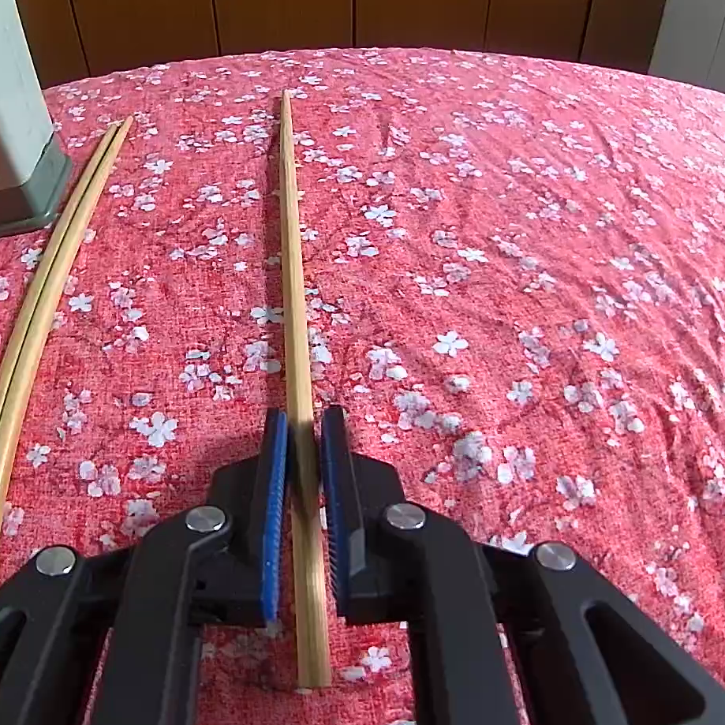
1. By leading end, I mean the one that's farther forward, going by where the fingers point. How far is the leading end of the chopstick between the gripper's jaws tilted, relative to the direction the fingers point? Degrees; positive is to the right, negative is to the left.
-4
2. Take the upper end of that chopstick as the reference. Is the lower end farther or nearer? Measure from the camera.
Nearer.
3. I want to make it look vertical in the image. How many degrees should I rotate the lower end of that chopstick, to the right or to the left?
Turn it 3° left.
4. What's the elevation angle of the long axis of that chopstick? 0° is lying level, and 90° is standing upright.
1°.
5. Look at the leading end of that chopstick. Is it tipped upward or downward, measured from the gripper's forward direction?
Up.
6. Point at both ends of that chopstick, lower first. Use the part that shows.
317,688 and 283,92
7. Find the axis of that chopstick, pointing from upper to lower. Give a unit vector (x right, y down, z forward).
[0.13, 0.82, -0.55]
